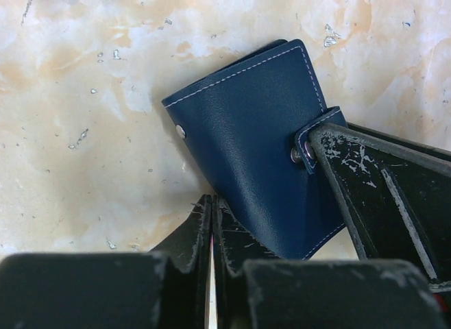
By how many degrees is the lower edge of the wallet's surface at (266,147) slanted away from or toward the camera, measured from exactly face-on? Away from the camera by 2°.
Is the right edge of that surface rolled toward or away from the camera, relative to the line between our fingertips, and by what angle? Away from the camera by 20°.
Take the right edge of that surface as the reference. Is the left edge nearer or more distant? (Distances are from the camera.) Nearer.
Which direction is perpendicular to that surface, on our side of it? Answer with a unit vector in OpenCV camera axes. x=0.39, y=0.09, z=-0.92
